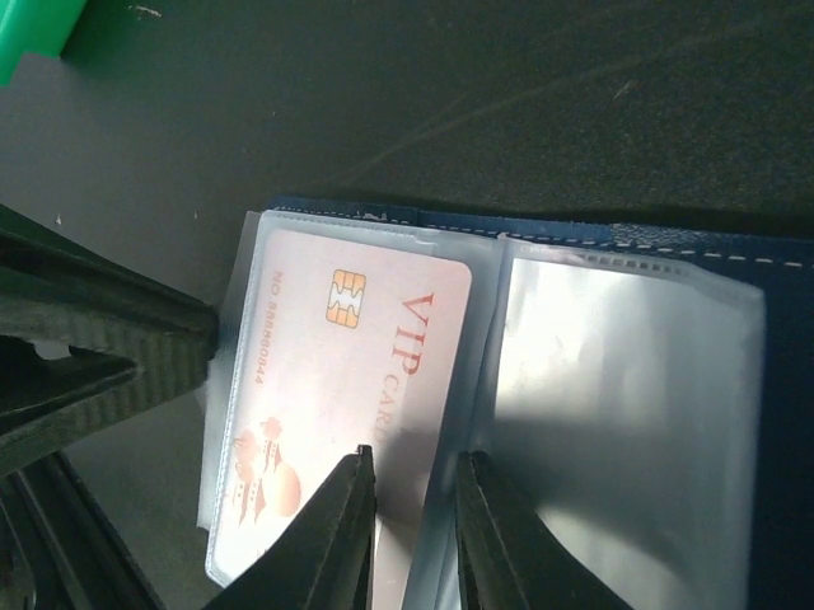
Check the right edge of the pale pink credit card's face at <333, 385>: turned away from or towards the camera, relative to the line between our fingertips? towards
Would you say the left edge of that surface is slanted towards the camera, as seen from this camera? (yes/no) no
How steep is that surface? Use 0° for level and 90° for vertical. 6°
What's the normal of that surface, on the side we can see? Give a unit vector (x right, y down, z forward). [-0.54, -0.07, -0.84]
